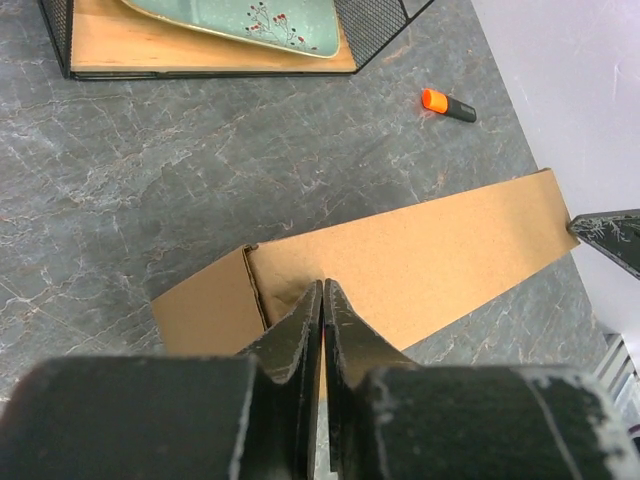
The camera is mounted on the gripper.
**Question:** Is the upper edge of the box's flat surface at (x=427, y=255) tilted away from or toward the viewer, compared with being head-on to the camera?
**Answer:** away

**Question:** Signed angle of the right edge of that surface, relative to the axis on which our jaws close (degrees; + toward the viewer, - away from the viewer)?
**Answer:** -33

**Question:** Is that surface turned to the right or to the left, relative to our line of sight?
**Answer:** right

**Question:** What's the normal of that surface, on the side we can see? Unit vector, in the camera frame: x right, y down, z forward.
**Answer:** (0.53, -0.25, -0.81)

